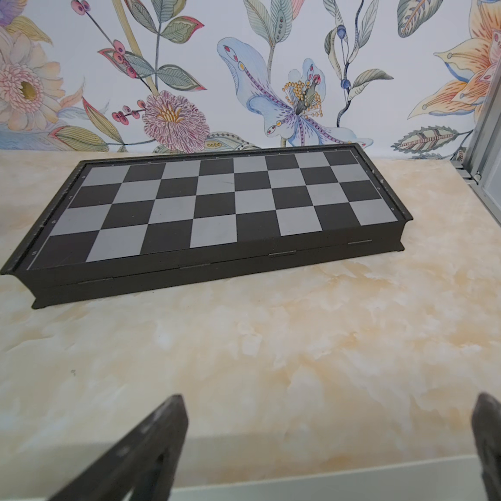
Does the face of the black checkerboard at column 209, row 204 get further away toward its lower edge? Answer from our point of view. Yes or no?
No
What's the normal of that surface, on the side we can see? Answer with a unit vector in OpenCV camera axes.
[-0.12, -0.73, -0.67]
